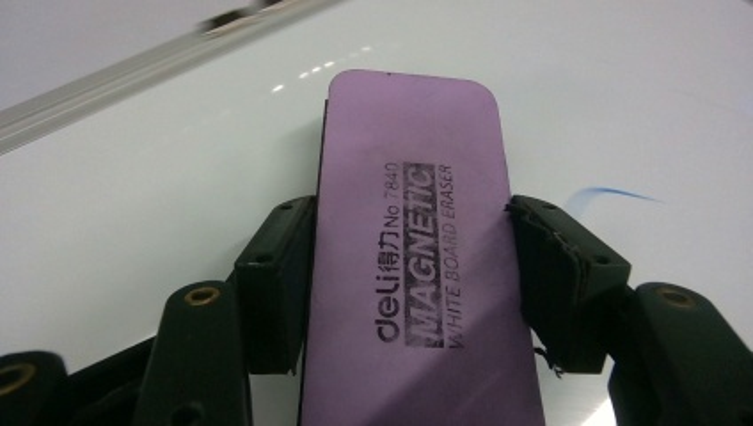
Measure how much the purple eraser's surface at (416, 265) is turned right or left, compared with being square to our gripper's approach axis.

7 degrees right

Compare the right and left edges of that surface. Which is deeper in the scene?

the right edge

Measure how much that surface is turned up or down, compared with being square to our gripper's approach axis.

41 degrees up

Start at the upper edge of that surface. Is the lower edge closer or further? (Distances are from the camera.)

closer

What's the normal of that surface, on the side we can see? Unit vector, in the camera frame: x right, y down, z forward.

(0.09, -0.39, -0.91)

